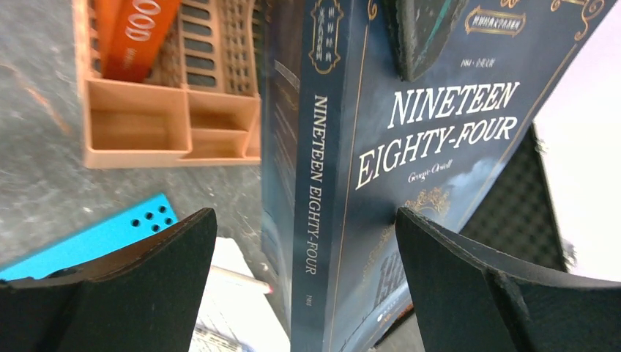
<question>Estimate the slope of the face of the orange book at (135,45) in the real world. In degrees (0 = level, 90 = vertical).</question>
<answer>89°.</answer>
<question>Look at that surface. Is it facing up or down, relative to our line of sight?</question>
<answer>Down.</answer>
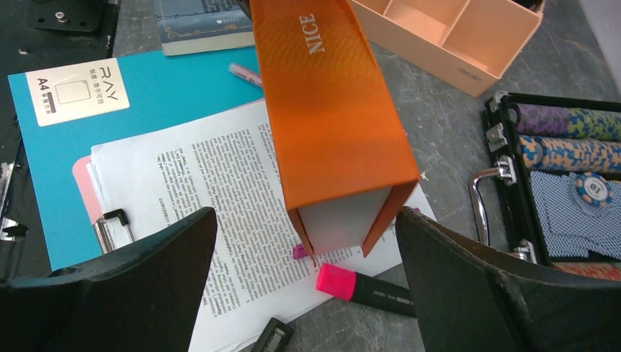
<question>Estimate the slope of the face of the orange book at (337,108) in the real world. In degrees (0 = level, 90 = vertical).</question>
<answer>15°.</answer>
